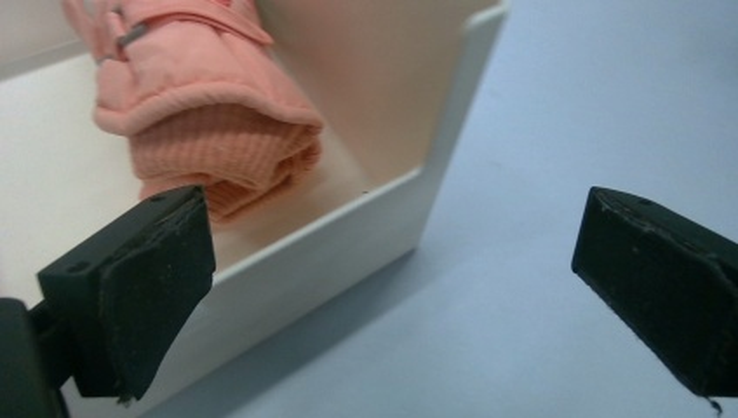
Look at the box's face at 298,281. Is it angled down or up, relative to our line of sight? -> down
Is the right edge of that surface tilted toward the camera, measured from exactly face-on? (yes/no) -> no
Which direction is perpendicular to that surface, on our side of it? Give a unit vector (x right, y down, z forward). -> [0.55, 0.74, -0.40]
